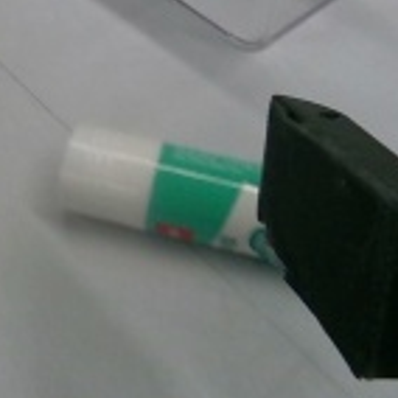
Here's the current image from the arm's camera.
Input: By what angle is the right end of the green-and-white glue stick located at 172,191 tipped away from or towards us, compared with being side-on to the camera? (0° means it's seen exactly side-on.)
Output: 4 degrees towards.
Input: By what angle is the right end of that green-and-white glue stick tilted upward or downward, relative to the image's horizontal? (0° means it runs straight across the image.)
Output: 13 degrees down.
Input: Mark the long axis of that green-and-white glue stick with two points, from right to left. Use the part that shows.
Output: 289,219 and 63,165
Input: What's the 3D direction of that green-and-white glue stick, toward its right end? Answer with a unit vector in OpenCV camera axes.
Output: (0.97, 0.22, -0.03)
